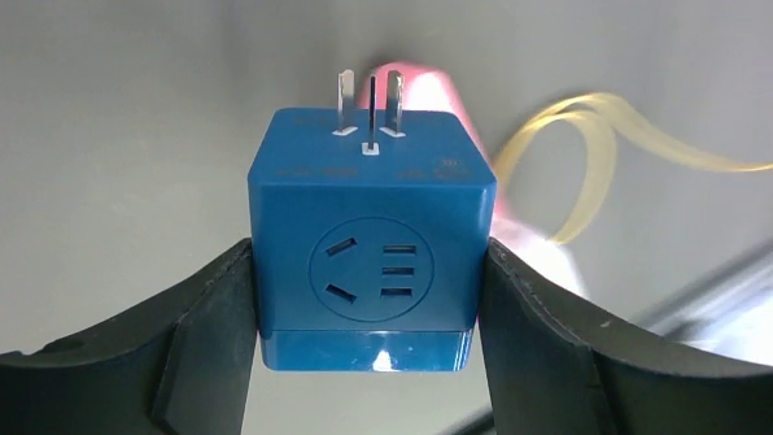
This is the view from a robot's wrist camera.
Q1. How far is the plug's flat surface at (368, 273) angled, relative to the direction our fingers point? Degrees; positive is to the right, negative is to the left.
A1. 3

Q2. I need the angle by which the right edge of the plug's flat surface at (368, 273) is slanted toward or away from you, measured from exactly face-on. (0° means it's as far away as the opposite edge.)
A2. 3° away

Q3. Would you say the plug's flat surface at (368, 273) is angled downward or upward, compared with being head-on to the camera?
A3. down

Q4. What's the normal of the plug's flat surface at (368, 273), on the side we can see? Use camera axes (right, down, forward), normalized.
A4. x=0.07, y=0.51, z=-0.86

